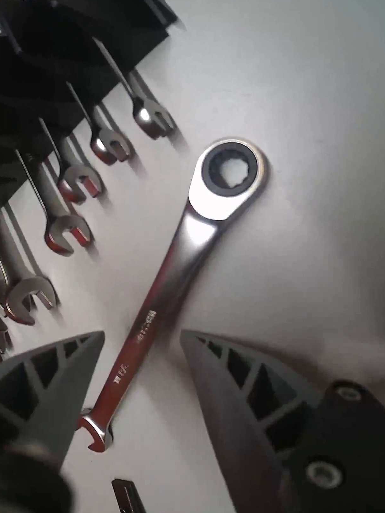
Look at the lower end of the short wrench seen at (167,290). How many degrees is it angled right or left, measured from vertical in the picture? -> Left by 28 deg.
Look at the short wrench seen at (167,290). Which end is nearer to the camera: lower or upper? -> Upper.
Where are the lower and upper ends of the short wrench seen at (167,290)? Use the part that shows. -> (83,444) and (246,141)
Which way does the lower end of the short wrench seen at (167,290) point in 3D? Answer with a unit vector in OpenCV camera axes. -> x=-0.45, y=0.84, z=0.31
